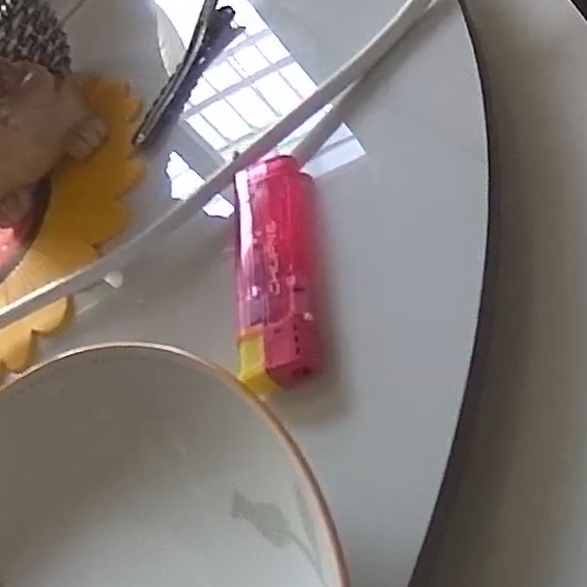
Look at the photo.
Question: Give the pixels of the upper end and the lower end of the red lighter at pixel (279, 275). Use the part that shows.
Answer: (277, 155) and (282, 394)

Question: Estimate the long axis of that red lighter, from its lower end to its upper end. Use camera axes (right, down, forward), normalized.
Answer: x=-0.03, y=-0.81, z=0.59

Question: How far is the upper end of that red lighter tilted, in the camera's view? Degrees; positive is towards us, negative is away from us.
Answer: -39

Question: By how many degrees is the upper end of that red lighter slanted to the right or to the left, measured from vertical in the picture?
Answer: Left by 1 degree.

